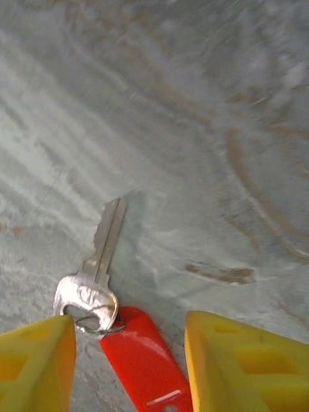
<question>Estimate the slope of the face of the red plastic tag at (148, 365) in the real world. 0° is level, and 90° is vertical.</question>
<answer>4 deg</answer>
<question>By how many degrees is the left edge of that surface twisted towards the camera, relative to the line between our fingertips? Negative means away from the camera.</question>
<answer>-6</answer>
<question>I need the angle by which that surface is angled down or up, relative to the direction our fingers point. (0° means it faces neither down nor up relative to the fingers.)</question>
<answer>21 deg up</answer>
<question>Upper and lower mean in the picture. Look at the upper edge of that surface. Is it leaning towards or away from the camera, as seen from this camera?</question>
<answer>Towards the camera</answer>
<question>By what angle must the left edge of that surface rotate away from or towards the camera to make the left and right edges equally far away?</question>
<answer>Turn it 3 deg towards the camera</answer>
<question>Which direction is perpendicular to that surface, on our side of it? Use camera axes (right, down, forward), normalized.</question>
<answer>x=-0.03, y=0.10, z=-0.99</answer>
